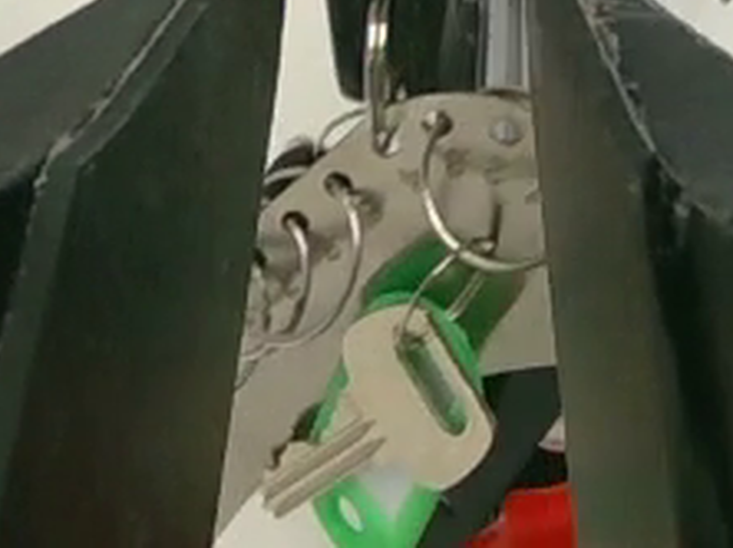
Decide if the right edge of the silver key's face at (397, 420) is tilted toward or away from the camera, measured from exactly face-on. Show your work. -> Normal (right, down, forward): (-0.30, 0.46, -0.84)
Result: toward
